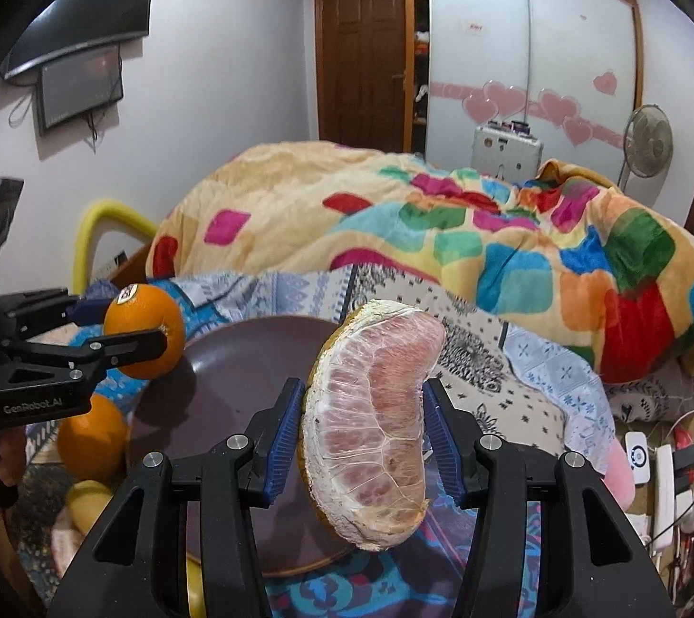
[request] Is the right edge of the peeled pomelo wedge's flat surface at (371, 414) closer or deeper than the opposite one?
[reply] deeper
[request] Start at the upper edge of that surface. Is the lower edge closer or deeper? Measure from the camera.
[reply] closer
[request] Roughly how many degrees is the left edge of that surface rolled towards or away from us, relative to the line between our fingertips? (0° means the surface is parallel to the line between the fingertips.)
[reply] 16 deg towards
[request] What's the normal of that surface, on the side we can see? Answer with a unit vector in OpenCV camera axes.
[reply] x=0.24, y=-0.57, z=-0.78
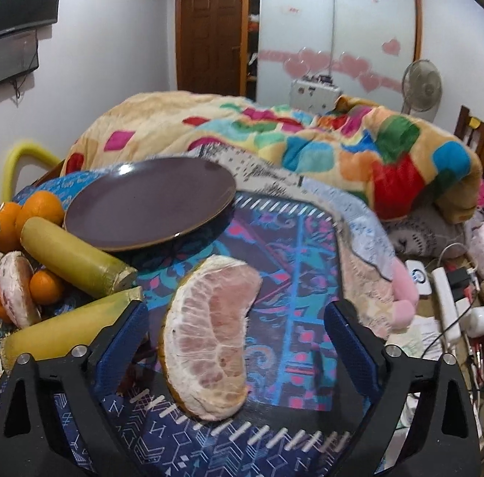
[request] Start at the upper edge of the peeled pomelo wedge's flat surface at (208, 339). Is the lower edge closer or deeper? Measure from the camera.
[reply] closer
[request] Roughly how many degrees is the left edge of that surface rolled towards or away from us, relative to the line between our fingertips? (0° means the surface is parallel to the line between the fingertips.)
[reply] 21 deg towards
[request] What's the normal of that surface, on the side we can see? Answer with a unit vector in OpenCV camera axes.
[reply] x=0.38, y=-0.67, z=-0.64
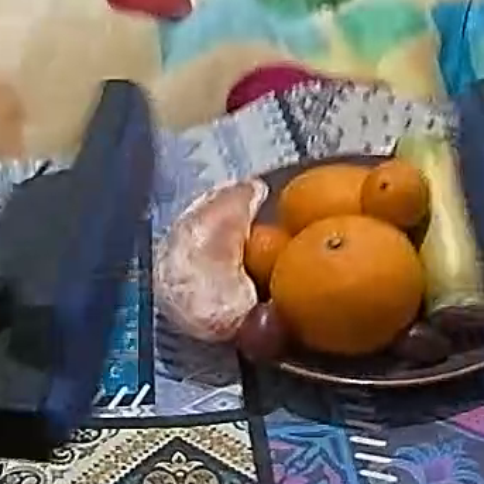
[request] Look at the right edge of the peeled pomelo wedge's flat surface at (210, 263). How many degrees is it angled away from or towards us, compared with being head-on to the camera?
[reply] 5 deg away
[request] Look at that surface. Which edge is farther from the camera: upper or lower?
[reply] upper
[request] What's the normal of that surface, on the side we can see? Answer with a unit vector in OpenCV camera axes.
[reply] x=0.08, y=-0.66, z=-0.74
